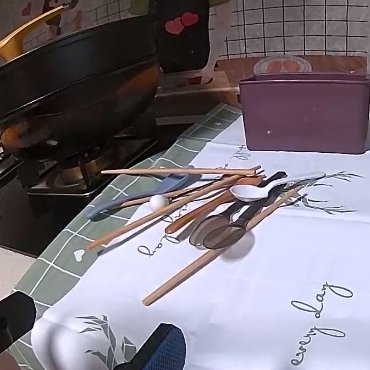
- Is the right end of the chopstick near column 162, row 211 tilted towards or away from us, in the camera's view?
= away from us
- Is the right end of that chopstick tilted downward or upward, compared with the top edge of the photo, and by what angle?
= 26° upward
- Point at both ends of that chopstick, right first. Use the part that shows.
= column 240, row 175 and column 87, row 250
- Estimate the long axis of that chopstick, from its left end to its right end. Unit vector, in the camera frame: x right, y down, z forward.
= x=0.86, y=-0.36, z=0.36
